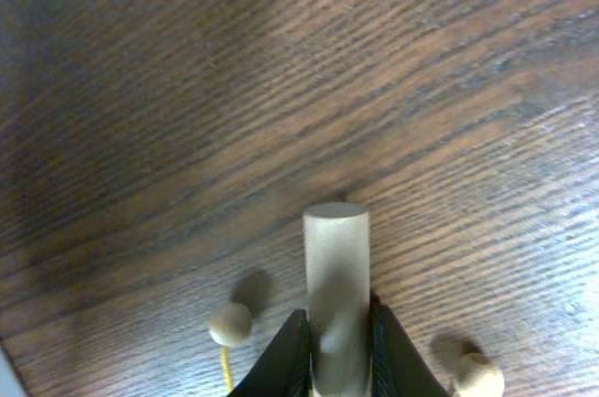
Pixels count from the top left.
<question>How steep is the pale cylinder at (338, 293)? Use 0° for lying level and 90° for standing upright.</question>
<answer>6 degrees.</answer>
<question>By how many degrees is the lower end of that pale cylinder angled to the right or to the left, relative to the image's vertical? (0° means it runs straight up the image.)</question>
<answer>Right by 1 degree.</answer>
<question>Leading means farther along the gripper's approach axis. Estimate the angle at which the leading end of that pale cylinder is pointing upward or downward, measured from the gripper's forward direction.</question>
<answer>Up by 69 degrees.</answer>
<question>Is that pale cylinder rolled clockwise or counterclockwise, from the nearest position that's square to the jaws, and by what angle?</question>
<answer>CCW by 2 degrees.</answer>
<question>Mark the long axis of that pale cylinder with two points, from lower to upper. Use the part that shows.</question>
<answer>(340, 395) and (336, 203)</answer>
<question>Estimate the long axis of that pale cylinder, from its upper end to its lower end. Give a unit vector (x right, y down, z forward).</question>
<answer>x=0.02, y=1.00, z=0.06</answer>
